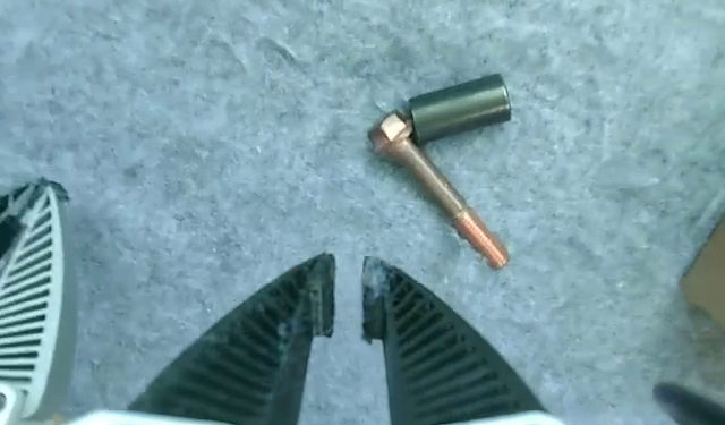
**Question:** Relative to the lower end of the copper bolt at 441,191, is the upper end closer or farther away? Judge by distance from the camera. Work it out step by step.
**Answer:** Ends: upper 380,121; lower 505,265
Axis, lower to upper (right, down, forward): x=-0.66, y=-0.70, z=-0.27
Result: Closer.

